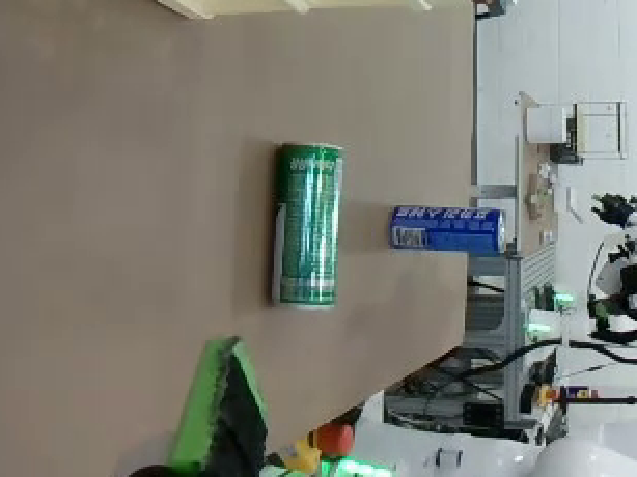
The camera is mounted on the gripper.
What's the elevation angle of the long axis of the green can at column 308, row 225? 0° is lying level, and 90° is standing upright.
1°
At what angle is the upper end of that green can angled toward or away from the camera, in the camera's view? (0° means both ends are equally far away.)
Toward the camera by 2°
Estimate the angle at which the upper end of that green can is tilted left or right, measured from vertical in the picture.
Right by 3°
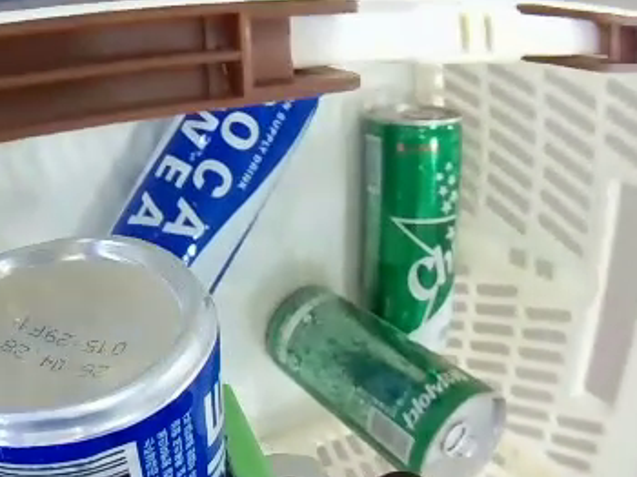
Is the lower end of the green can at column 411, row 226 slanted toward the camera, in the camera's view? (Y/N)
N
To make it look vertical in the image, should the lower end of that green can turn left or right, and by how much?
0°
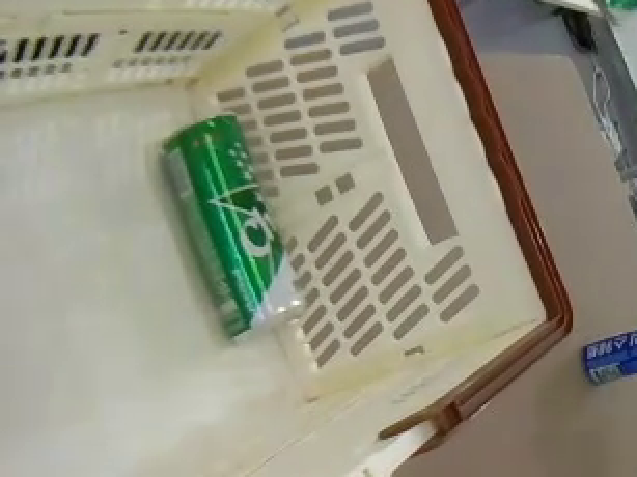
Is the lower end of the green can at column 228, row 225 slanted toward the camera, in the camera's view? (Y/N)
Y
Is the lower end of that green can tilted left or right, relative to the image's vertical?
Right
